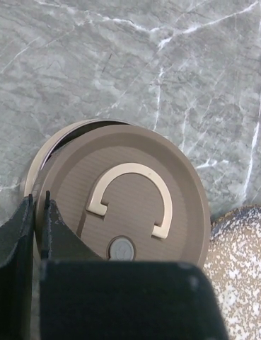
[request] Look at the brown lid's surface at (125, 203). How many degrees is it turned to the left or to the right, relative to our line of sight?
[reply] Right by 31°.
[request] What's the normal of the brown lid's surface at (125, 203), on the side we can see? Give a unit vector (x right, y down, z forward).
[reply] [0.53, -0.16, -0.84]
